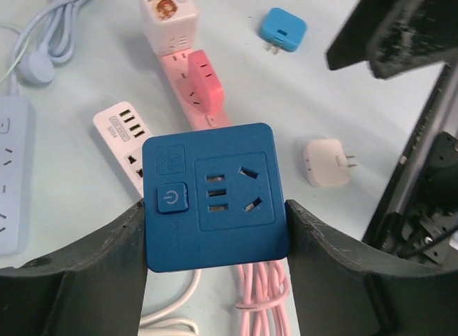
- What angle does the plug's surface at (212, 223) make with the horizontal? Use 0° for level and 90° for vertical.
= 15°
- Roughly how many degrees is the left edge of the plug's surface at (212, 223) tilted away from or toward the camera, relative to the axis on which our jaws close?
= away by 3°
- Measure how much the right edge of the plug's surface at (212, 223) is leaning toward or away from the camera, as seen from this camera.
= toward by 6°
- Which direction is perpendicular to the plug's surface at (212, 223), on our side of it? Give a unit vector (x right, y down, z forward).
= [-0.05, -0.28, -0.96]
